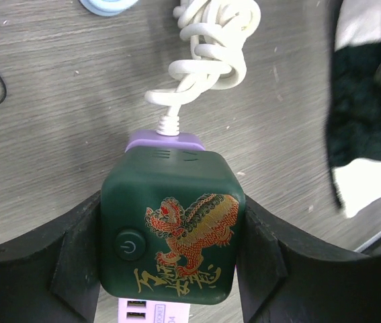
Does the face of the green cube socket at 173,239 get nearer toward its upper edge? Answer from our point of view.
yes
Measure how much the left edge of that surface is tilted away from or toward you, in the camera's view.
0°
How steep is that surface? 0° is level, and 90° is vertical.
28°
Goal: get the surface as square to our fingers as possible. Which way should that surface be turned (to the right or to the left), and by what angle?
0°
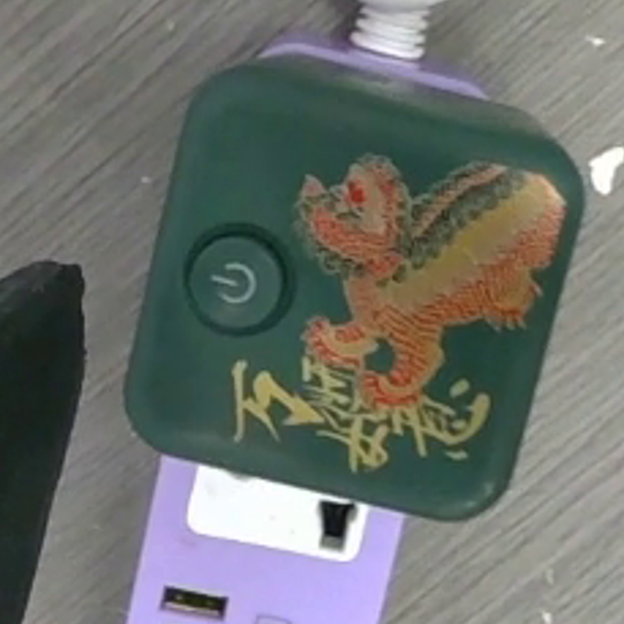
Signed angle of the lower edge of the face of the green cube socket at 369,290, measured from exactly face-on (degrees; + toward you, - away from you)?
-13
